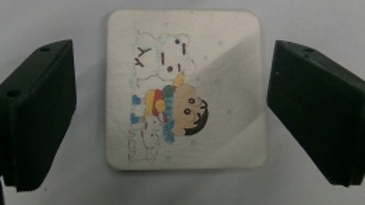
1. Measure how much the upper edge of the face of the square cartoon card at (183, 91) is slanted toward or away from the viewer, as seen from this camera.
2° away from the viewer.
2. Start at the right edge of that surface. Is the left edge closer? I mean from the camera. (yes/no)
Yes.
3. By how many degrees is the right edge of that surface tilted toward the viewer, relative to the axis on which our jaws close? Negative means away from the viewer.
-4
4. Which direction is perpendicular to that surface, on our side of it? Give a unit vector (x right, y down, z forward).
x=0.17, y=0.01, z=-0.99
